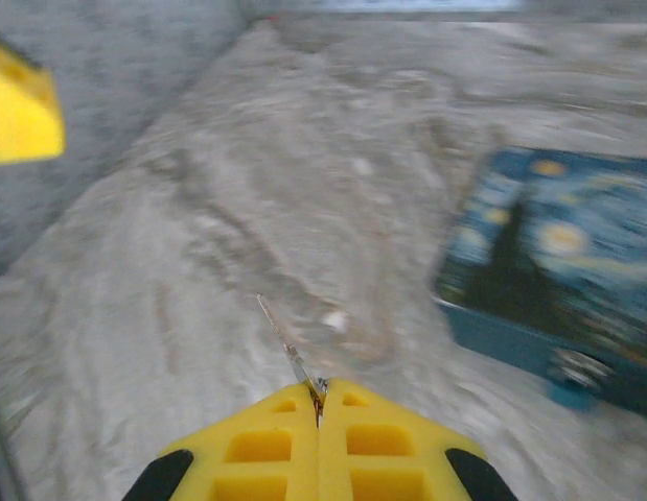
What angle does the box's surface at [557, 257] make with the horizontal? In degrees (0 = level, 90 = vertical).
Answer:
0 deg
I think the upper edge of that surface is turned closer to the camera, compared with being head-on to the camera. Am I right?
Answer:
no
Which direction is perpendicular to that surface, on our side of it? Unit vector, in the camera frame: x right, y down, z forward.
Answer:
(-0.37, -0.54, -0.76)
